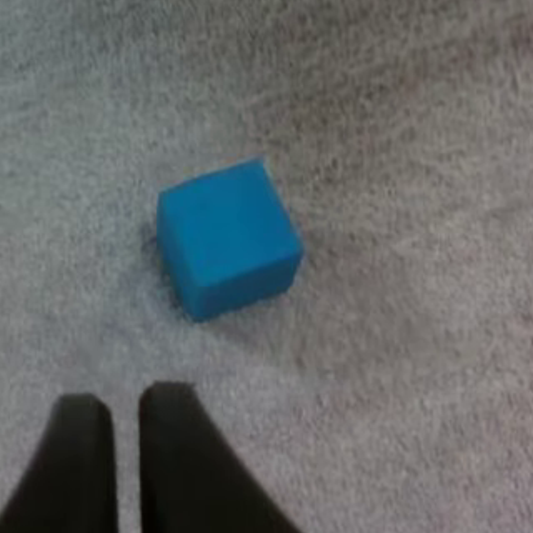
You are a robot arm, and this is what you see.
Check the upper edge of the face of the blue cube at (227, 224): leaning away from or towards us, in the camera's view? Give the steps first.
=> Normal (right, down, forward): (-0.03, -0.28, -0.96)
Result: Away.
